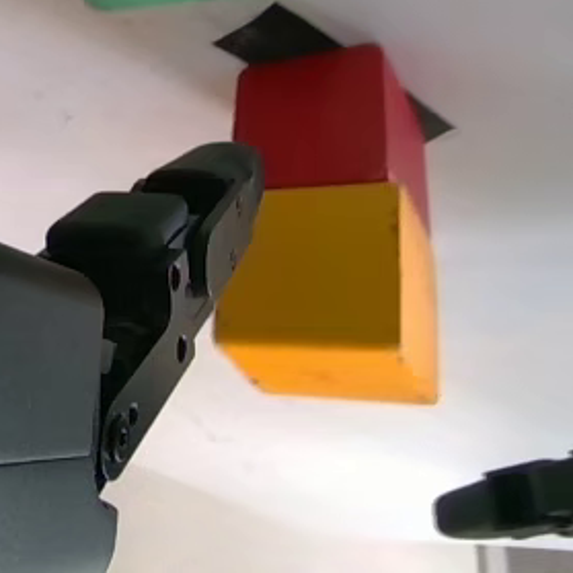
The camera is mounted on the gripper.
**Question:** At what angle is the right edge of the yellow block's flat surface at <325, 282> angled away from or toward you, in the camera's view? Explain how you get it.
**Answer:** Normal (right, down, forward): (-0.29, -0.39, -0.87)
Result: 16 degrees toward

